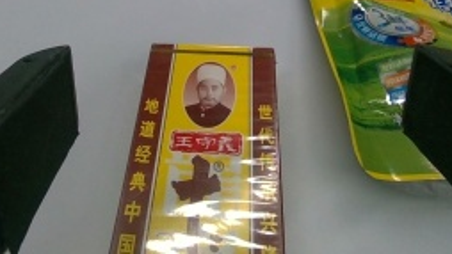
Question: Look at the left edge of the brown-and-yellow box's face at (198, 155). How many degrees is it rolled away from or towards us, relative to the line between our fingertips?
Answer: 1 degree away from us

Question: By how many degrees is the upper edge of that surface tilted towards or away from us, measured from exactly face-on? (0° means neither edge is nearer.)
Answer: 24 degrees away from us

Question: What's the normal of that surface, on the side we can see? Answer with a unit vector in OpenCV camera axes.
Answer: (0.04, -0.47, -0.88)

